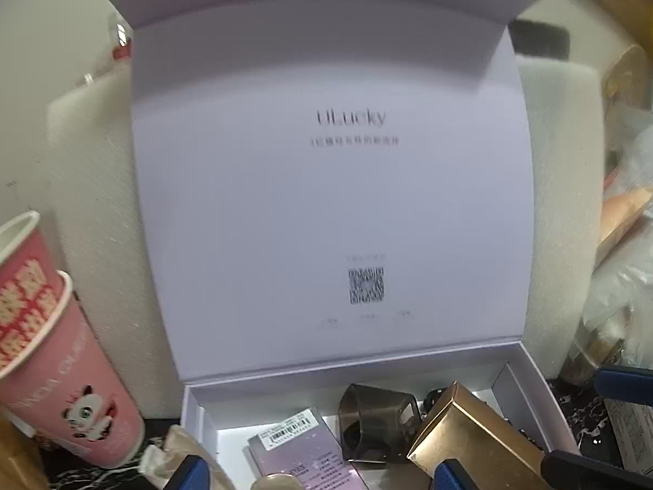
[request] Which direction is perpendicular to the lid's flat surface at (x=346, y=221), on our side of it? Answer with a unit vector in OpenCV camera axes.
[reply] (0.12, 0.11, -0.99)
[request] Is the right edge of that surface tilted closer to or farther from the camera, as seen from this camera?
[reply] farther from the camera
